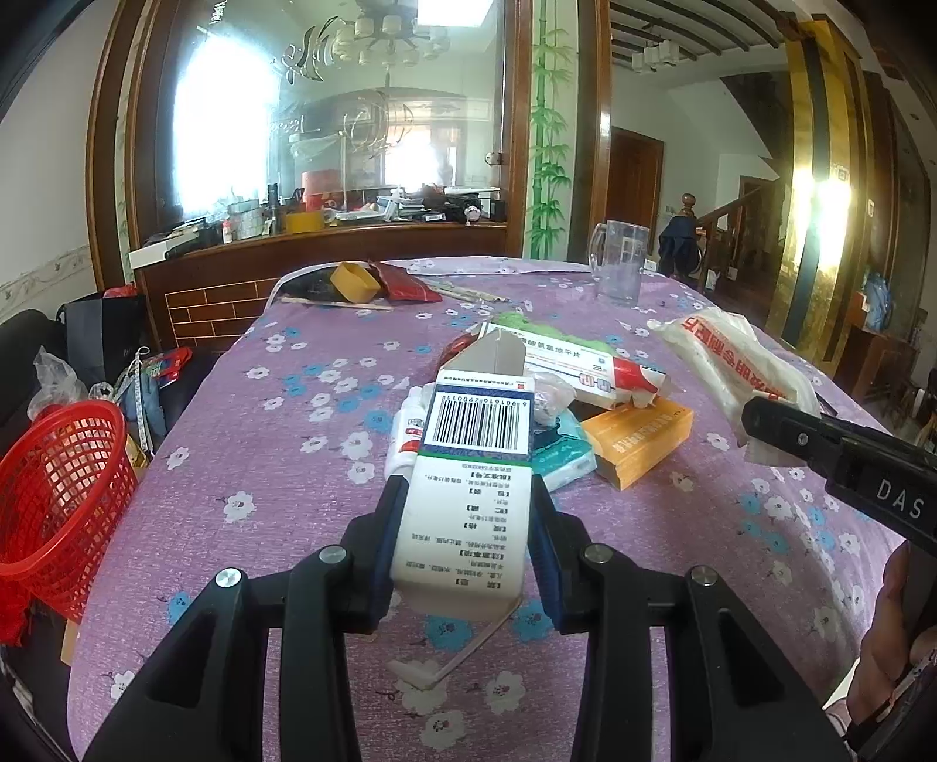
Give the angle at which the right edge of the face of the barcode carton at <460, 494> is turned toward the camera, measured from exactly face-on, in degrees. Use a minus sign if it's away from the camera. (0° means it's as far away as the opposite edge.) 2
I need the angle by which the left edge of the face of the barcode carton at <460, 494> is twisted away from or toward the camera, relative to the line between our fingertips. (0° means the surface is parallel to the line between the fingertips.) Away from the camera by 2°
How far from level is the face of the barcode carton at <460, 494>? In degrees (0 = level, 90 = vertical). 18°
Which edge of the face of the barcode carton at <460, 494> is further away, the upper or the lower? The upper edge
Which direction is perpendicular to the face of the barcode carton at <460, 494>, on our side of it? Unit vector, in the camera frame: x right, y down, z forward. [-0.02, -0.67, -0.75]
